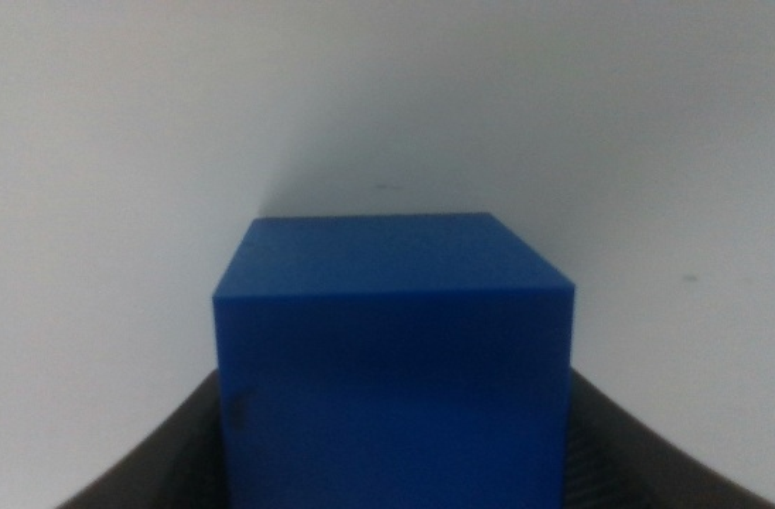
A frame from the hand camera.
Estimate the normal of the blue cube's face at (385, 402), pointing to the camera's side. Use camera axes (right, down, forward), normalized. x=0.08, y=0.19, z=-0.98
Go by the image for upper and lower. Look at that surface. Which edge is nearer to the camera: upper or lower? Upper.
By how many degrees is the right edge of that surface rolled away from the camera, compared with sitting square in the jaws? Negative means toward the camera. 3
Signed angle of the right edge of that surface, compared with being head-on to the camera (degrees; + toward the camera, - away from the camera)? -5
